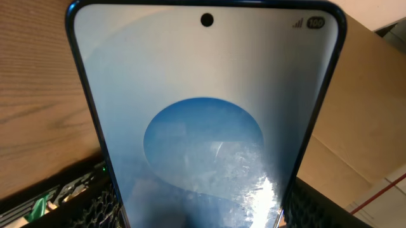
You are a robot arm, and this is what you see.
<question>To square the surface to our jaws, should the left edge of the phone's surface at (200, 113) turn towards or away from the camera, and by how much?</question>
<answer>Turn it 1 degree towards the camera.</answer>
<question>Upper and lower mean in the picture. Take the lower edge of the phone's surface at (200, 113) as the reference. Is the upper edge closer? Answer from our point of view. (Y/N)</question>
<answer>Y</answer>
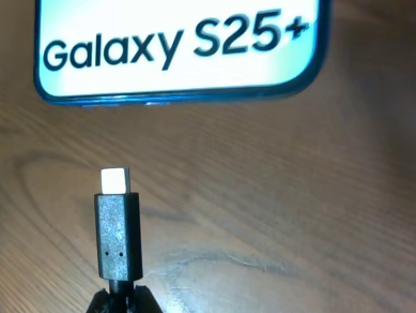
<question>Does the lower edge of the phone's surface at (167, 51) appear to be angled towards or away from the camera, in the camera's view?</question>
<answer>Towards.</answer>
